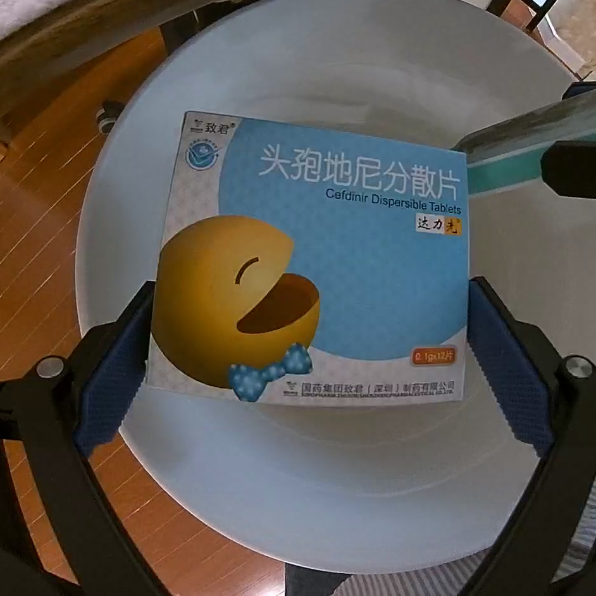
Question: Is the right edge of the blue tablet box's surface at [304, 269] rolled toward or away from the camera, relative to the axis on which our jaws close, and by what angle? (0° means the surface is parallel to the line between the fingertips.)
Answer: away from the camera by 8 deg

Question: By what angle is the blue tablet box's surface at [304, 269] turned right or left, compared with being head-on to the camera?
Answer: right by 8 deg

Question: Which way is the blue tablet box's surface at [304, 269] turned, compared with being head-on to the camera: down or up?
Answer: up

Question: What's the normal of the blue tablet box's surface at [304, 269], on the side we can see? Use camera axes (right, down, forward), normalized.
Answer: x=0.12, y=-0.09, z=-0.99

